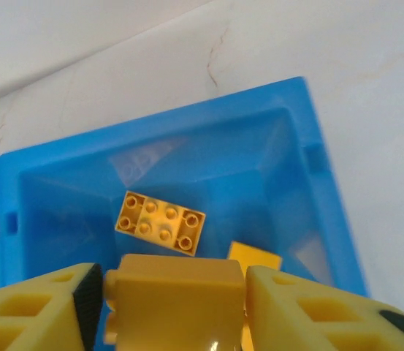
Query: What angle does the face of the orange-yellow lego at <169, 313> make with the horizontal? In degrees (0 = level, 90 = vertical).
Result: 22 degrees
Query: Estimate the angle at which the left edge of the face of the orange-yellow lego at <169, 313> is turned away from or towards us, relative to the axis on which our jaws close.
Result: 4 degrees away
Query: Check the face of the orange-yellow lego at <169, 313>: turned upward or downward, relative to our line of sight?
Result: down
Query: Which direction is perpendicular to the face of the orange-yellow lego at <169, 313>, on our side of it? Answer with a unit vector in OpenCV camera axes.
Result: [0.03, 0.17, -0.99]
